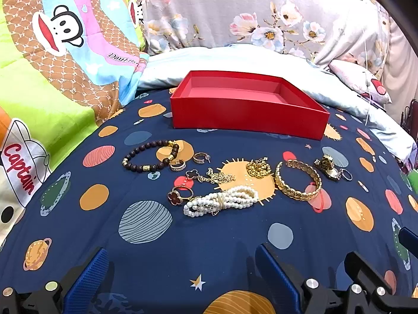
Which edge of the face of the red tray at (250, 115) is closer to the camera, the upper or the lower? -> the upper edge
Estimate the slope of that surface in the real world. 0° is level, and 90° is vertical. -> 90°
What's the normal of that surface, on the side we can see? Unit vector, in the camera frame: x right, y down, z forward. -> (-0.04, 0.60, -0.80)
